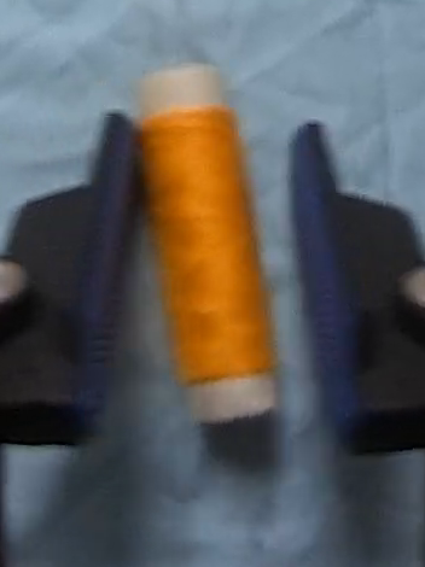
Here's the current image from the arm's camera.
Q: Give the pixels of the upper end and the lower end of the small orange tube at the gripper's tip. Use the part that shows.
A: 178,66 and 235,419
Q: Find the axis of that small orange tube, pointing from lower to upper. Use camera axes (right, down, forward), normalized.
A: x=-0.16, y=-0.98, z=0.10
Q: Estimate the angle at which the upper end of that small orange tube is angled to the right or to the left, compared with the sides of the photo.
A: 9 degrees left.
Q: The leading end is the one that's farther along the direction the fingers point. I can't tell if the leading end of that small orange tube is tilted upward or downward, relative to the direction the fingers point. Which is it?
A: Up.
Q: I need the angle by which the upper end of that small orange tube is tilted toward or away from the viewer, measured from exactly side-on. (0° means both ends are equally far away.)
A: 9 degrees away.
